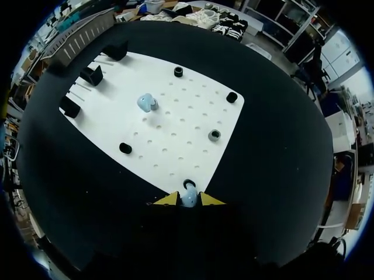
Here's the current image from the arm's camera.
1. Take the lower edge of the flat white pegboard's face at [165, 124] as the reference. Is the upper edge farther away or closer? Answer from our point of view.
farther away
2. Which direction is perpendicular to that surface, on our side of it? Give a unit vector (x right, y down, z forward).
[0.07, -0.21, -0.98]
